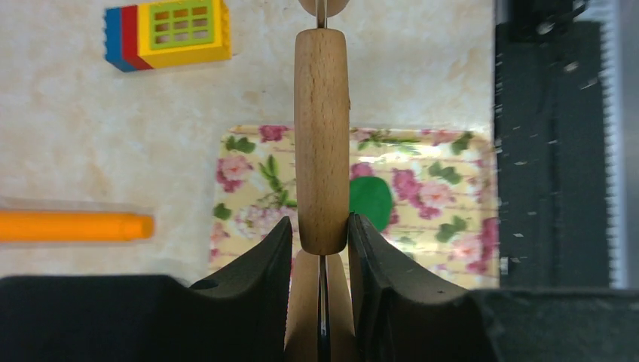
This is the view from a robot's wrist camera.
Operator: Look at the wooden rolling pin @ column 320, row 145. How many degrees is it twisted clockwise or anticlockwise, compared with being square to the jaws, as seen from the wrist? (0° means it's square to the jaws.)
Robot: 2 degrees anticlockwise
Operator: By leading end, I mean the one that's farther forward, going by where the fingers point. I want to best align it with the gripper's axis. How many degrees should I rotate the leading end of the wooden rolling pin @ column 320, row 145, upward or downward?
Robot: Turn it 48 degrees down
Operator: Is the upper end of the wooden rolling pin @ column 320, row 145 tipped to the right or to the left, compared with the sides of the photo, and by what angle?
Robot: 1 degree left
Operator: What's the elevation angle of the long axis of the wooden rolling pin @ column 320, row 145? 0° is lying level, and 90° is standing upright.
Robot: 16 degrees
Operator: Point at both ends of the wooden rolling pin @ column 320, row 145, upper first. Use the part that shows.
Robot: column 318, row 28 and column 323, row 255
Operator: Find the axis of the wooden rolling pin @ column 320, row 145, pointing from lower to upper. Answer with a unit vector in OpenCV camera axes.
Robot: (-0.02, -0.99, -0.14)
